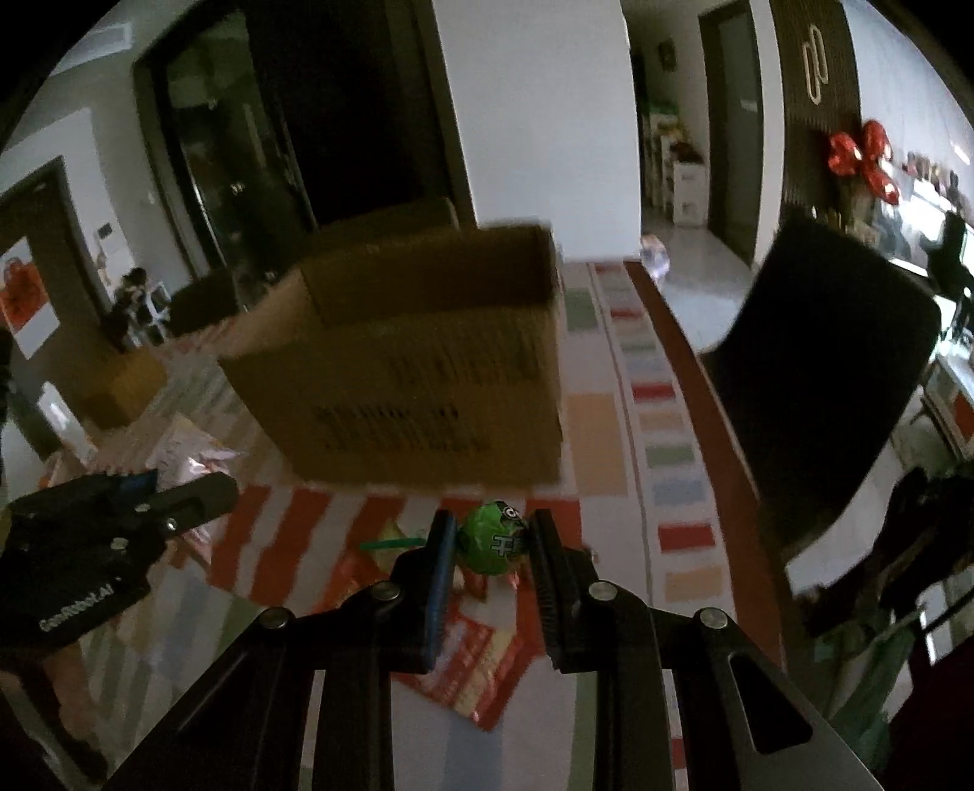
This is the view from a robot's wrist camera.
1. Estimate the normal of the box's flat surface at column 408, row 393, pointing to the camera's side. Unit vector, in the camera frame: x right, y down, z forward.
x=-0.10, y=0.70, z=-0.71
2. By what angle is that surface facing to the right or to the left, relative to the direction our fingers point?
6 degrees left
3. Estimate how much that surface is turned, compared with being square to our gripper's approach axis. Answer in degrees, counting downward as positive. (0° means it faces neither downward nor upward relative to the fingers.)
33
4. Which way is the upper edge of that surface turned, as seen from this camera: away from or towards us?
Towards
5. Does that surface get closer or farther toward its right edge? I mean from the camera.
Closer
